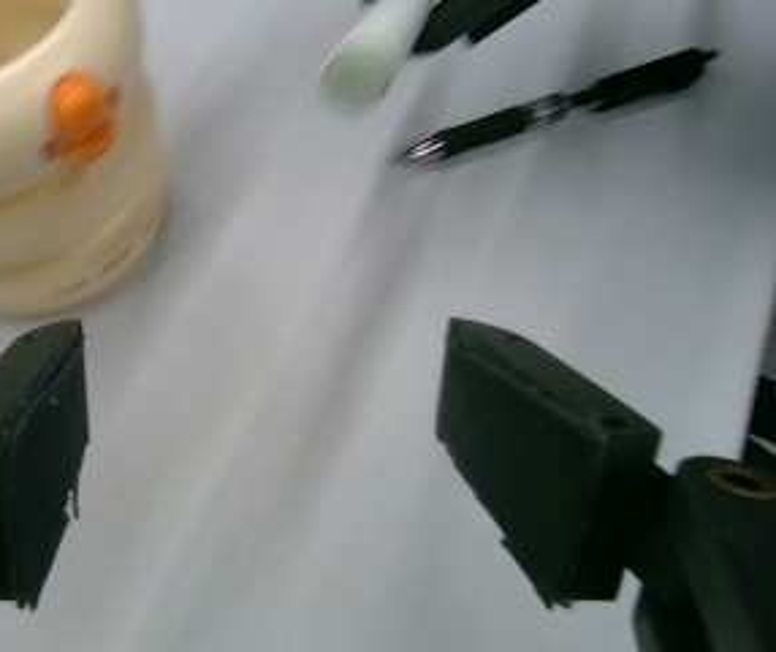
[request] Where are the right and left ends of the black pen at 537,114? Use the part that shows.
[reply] 715,56 and 400,158
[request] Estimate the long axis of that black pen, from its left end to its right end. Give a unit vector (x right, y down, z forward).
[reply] x=0.86, y=-0.32, z=0.39
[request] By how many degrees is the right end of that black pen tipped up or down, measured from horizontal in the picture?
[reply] up by 18 degrees
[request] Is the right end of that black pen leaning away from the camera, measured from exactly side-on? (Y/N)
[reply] Y
